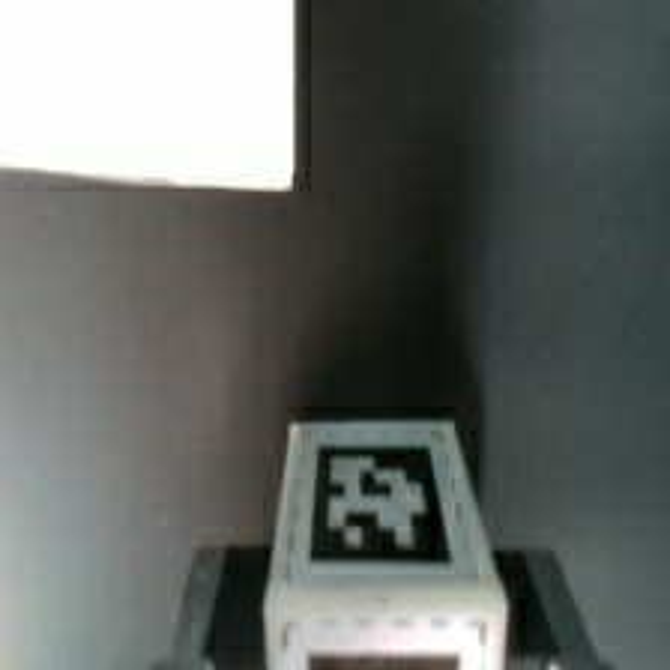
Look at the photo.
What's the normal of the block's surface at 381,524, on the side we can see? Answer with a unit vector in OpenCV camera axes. x=0.00, y=-0.93, z=-0.36
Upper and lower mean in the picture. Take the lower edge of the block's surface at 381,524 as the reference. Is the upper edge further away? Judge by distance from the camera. Yes
